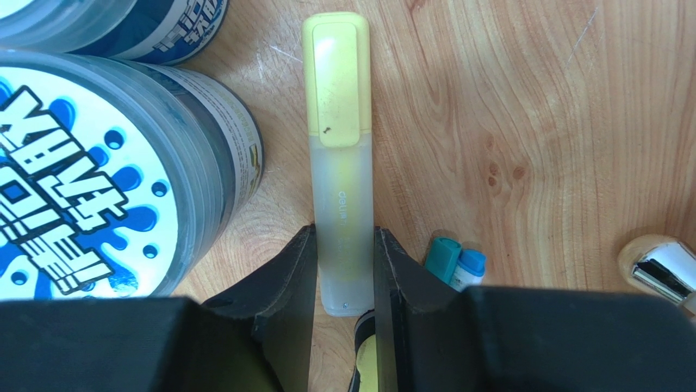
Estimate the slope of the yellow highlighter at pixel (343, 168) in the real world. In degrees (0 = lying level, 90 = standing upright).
2 deg
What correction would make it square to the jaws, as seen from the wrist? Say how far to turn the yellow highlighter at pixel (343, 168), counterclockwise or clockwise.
turn it 2 deg clockwise
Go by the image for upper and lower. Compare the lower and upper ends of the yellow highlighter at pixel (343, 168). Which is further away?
the lower end
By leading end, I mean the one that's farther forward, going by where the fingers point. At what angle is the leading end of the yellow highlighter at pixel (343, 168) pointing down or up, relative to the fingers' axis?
59 deg up
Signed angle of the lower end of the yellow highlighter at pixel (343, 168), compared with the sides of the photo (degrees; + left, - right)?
-3
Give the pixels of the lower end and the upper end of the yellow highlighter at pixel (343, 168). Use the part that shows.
(350, 316) and (336, 12)
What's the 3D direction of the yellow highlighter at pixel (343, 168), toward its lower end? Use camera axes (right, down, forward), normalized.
[0.04, 0.94, 0.33]
